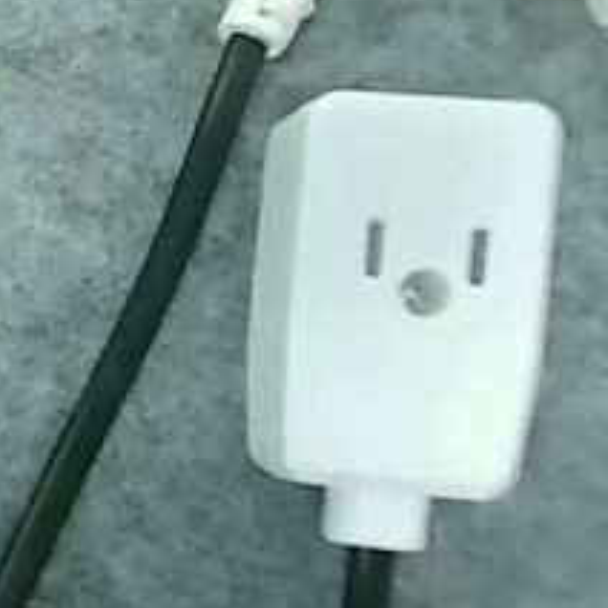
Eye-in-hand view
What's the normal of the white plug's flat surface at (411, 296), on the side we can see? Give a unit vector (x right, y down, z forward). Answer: (0.33, -0.03, -0.94)
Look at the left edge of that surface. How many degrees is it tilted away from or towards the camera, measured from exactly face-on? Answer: Towards by 23°
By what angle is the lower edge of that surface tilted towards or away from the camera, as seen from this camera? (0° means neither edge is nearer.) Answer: Towards by 2°
